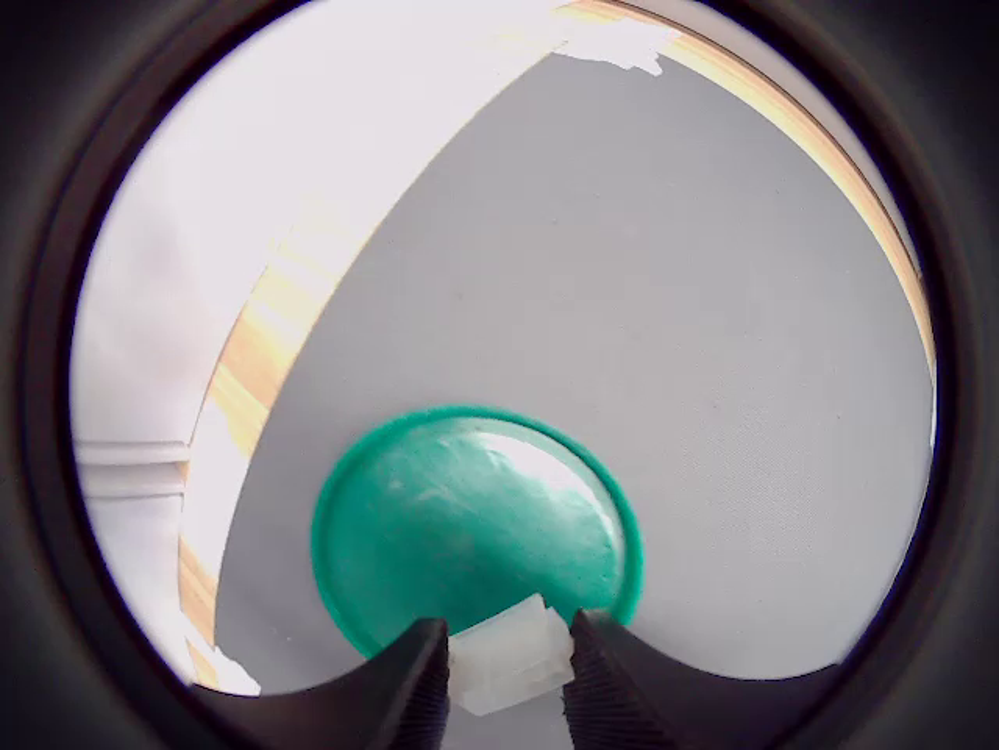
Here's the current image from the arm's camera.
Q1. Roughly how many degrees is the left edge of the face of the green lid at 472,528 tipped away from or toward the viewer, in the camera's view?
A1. Away from the viewer by 8 degrees

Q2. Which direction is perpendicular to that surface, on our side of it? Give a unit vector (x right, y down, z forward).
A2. (-0.07, -0.12, -0.99)

